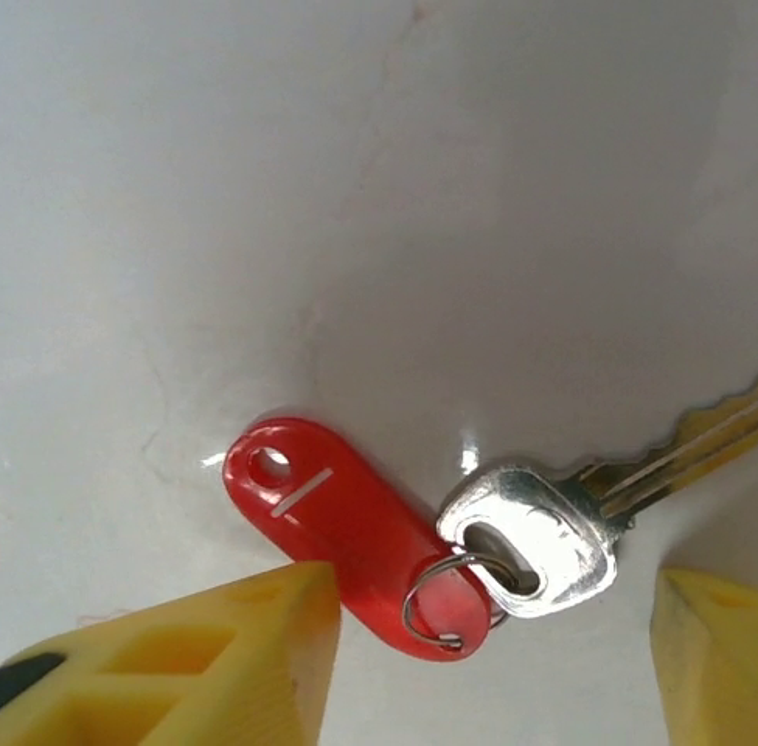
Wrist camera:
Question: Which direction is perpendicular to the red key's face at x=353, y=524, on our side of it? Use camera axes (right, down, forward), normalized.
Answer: (-0.25, 0.34, -0.91)

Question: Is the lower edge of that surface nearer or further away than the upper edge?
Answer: further away

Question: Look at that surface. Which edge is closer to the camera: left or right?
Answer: right

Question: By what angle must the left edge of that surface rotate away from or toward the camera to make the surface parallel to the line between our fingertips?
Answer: turn it toward the camera by 5 degrees

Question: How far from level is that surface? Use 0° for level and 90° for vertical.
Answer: 6 degrees

